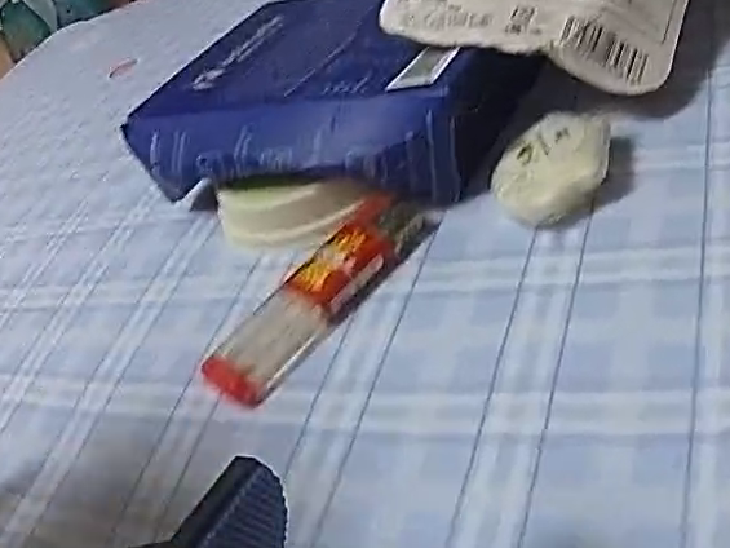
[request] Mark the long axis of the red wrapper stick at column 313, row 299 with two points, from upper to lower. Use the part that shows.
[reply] column 413, row 202 and column 217, row 398
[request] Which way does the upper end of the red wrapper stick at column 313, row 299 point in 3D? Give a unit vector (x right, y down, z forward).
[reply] x=0.67, y=-0.66, z=0.33
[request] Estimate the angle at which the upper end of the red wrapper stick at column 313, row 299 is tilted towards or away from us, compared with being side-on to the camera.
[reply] 16° away from us
